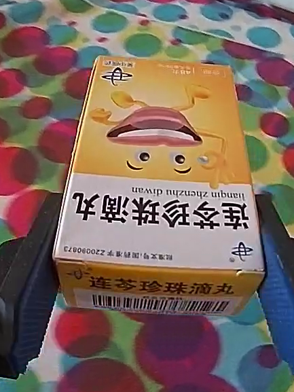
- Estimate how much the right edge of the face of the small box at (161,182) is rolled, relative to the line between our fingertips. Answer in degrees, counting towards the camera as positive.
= -5
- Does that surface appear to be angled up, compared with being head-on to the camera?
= yes
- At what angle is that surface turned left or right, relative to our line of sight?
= right by 6°
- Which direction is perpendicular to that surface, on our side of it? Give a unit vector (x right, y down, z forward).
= (0.06, -0.56, -0.83)
